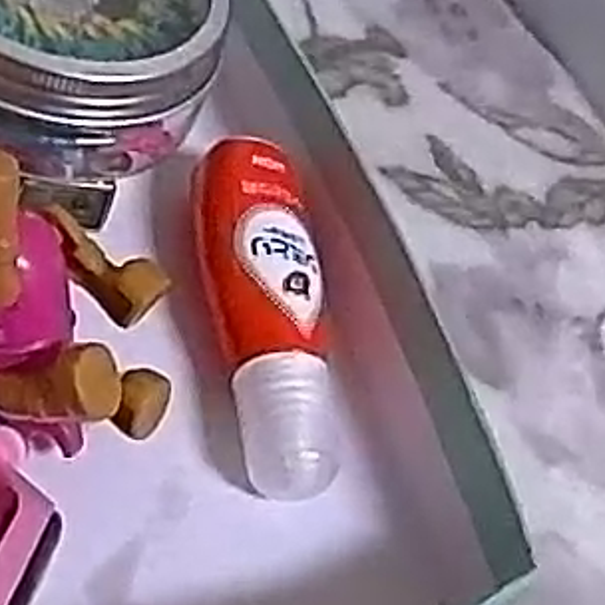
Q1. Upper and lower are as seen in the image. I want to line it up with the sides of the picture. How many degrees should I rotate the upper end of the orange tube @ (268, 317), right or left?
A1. Turn it 9 degrees right.

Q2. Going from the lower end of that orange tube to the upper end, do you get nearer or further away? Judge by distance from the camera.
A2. Further away.

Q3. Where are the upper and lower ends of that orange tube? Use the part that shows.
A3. (233, 136) and (292, 500)

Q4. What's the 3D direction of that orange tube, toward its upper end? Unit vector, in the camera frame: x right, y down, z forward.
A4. (-0.15, -0.87, 0.47)

